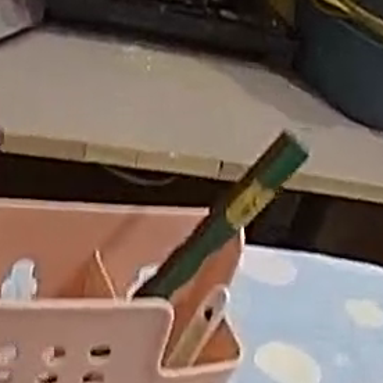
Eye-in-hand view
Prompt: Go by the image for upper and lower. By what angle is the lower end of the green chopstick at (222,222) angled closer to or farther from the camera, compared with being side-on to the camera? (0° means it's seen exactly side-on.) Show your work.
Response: Ends: lower (143,302); upper (299,141)
Axis, upper to lower (right, down, forward): [-0.67, 0.70, 0.26]
Result: 15 deg farther.

